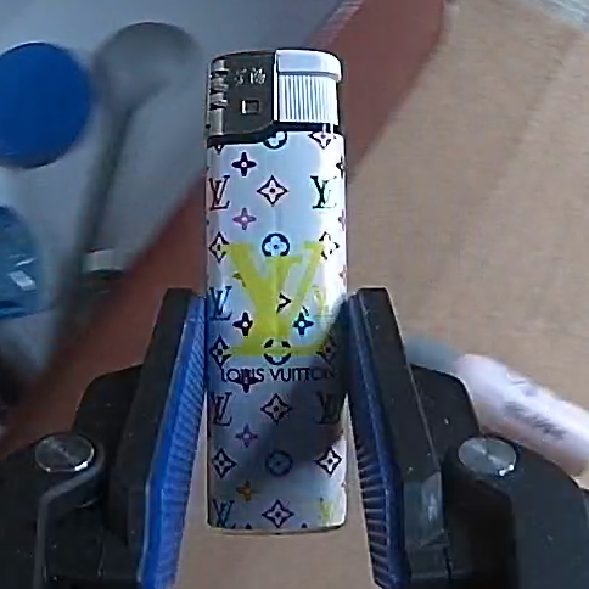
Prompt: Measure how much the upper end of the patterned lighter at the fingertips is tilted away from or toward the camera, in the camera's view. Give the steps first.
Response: Ends: upper column 272, row 50; lower column 282, row 532
Axis, lower to upper (right, down, forward): [-0.02, -1.00, 0.02]
Result: 2° away.

